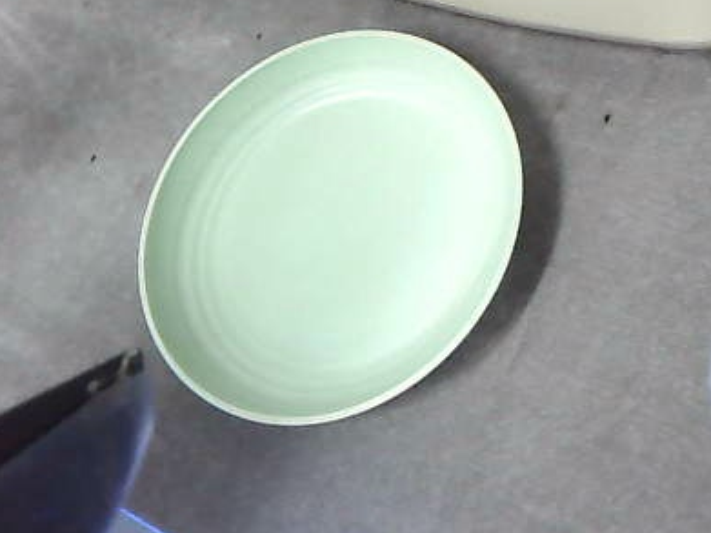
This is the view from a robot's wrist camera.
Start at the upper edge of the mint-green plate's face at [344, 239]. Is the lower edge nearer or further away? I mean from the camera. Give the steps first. Normal (right, down, forward): (-0.42, -0.31, -0.85)
Result: Nearer
